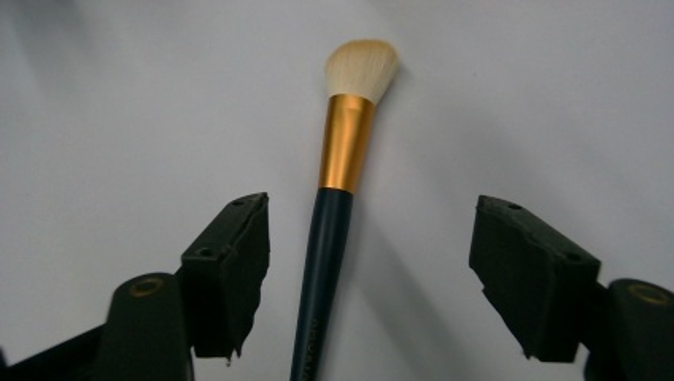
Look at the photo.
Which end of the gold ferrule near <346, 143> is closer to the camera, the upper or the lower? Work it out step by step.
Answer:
Ends: upper <353, 95>; lower <338, 190>
Axis, lower to upper (right, down, forward): [0.16, -0.97, 0.18]
Result: Lower.
